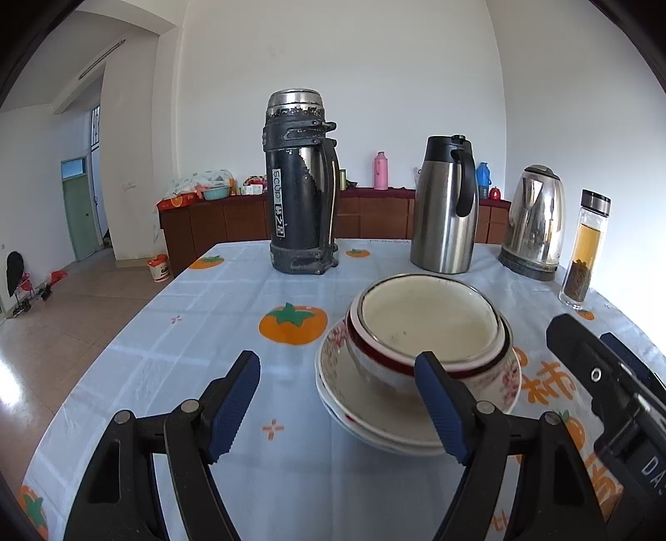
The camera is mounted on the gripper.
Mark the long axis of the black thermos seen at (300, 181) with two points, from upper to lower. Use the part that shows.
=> (294, 88) and (309, 275)
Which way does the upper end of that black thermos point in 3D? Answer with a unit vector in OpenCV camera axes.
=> x=-0.06, y=-0.92, z=-0.39
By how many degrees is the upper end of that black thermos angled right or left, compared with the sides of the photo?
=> left by 5°
